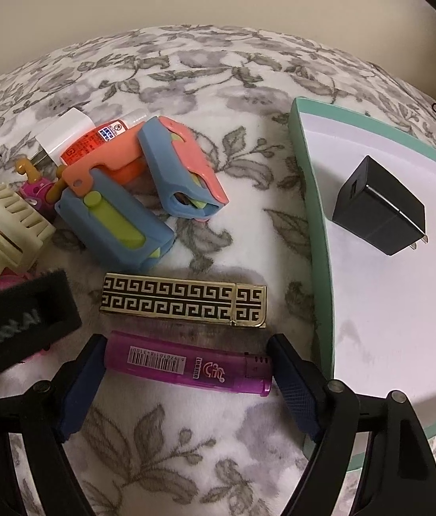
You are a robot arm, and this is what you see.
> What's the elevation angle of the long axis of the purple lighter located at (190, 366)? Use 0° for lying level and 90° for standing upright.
1 degree
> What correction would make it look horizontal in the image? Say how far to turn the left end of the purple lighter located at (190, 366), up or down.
turn it 11 degrees down
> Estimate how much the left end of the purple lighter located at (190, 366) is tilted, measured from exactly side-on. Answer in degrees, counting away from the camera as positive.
2
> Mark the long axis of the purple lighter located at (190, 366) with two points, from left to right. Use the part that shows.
(106, 346) and (275, 378)
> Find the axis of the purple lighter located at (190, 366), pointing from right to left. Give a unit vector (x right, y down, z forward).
x=-0.99, y=-0.16, z=0.00
